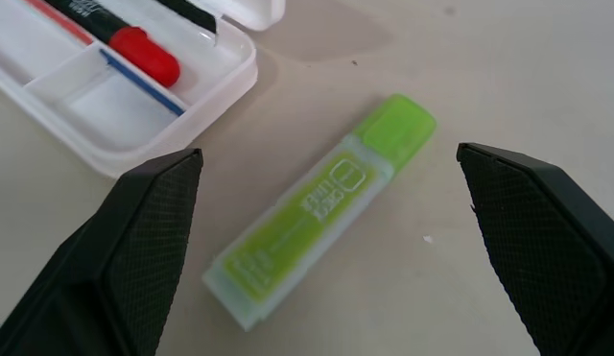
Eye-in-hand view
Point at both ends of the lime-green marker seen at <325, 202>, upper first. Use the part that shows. <419, 105> and <224, 306>
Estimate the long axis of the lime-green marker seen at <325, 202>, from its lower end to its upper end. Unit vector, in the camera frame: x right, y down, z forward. [0.67, -0.63, 0.40]
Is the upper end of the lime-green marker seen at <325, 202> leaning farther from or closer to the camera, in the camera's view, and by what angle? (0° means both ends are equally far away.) 26° farther
